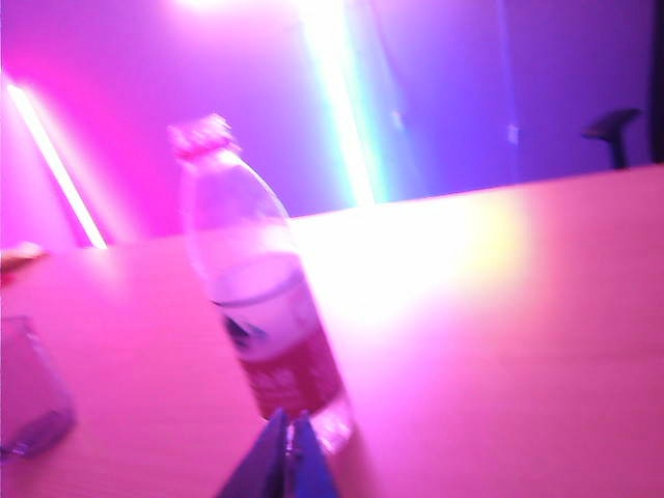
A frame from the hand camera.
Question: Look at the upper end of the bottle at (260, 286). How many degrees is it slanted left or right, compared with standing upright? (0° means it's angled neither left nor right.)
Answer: left by 2 degrees

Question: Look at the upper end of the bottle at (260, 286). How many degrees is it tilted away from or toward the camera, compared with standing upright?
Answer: away from the camera by 6 degrees

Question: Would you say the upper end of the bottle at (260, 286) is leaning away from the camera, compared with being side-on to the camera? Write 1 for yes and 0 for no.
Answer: 0

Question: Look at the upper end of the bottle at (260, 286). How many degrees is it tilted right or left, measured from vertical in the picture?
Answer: left by 23 degrees

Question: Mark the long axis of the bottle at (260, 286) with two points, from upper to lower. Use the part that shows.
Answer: (189, 120) and (330, 453)

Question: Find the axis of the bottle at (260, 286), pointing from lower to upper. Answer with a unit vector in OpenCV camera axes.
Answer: (-0.33, -0.90, -0.29)

